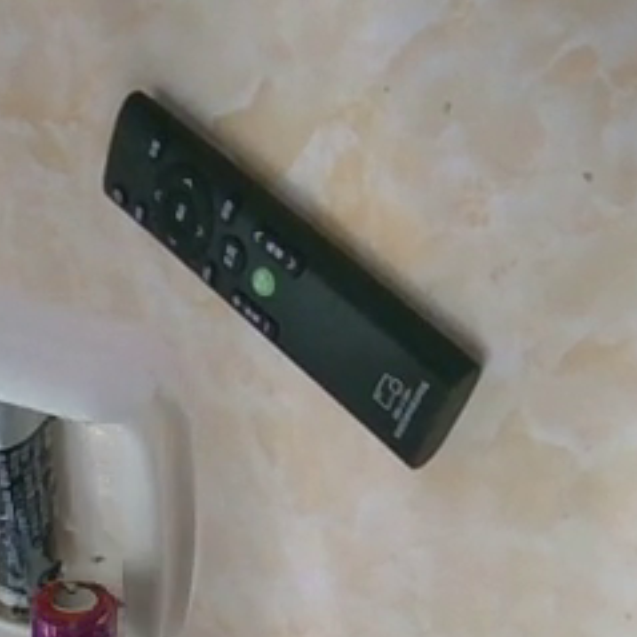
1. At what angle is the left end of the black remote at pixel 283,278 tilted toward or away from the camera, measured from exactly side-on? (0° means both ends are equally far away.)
Away from the camera by 29 degrees
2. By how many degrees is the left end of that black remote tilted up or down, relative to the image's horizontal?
Up by 40 degrees
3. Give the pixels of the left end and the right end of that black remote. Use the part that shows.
105,129 and 459,425
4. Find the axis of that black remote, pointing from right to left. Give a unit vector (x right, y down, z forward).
x=-0.69, y=-0.58, z=0.43
